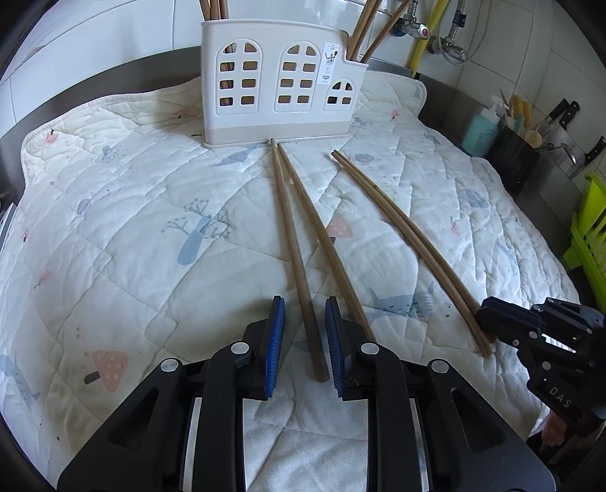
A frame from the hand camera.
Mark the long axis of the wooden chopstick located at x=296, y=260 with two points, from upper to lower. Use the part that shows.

x=272, y=138 and x=323, y=381

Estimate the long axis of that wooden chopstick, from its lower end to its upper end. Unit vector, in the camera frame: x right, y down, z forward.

x=-0.19, y=-0.79, z=0.59

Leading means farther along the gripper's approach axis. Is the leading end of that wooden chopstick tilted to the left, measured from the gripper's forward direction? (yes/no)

yes

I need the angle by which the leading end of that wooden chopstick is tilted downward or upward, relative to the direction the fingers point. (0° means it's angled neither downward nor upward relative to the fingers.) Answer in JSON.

{"direction": "up", "degrees": 38}

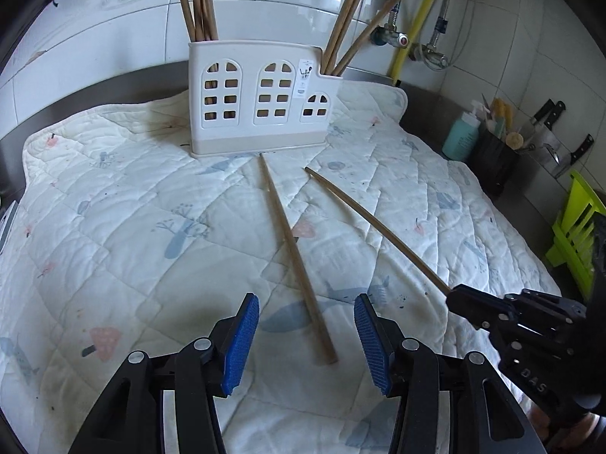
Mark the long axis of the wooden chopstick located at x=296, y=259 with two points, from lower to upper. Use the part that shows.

x=333, y=362 and x=260, y=153

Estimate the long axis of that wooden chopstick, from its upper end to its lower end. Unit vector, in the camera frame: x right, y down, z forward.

x=0.29, y=0.70, z=-0.65

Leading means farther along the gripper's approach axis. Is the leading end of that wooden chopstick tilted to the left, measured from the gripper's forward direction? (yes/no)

yes

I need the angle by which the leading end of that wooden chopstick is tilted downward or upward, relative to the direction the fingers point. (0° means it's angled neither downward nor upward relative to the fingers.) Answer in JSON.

{"direction": "up", "degrees": 35}

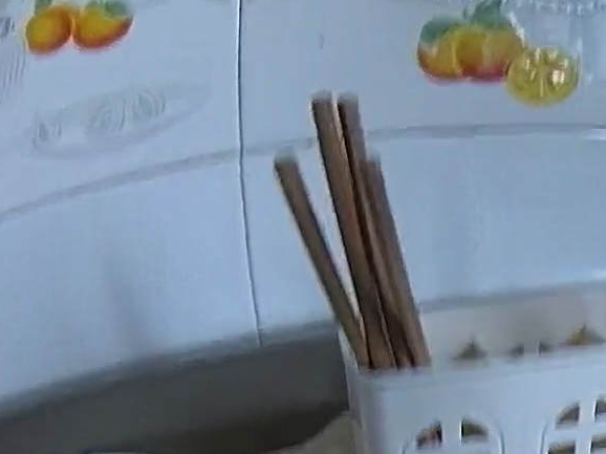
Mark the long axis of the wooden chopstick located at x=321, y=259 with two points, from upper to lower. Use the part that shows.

x=279, y=156 and x=366, y=362

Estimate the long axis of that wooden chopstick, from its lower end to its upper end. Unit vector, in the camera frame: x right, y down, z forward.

x=-0.36, y=-0.80, z=-0.48

